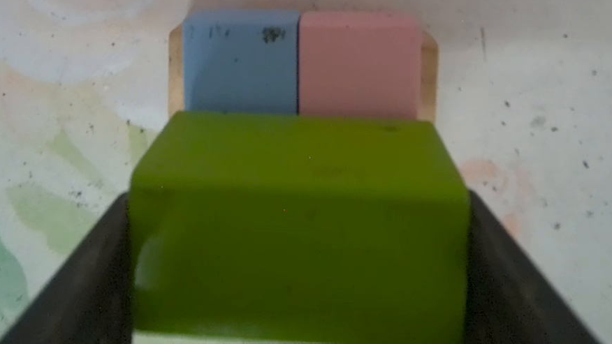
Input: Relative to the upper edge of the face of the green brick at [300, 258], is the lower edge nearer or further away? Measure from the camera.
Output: further away
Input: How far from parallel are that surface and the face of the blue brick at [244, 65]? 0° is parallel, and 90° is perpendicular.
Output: 6 degrees
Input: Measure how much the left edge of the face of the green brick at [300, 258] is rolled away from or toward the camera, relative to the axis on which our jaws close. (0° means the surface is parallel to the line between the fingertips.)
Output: away by 3 degrees
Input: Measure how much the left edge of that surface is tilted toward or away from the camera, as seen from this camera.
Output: away by 2 degrees
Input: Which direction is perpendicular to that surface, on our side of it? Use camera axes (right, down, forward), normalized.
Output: (-0.02, 0.34, -0.94)
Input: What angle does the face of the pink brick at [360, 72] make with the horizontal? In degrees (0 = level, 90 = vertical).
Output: 1 degree
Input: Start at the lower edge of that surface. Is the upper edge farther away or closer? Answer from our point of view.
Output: closer
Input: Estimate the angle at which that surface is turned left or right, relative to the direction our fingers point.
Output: left by 6 degrees
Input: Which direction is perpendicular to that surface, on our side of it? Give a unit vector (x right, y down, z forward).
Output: (-0.07, 0.47, -0.88)
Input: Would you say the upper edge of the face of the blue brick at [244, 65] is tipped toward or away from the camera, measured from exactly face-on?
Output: toward
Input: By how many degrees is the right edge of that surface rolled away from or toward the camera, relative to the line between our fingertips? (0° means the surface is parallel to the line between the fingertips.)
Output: toward by 4 degrees
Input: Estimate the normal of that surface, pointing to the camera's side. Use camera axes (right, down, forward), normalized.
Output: (-0.04, 0.44, -0.90)
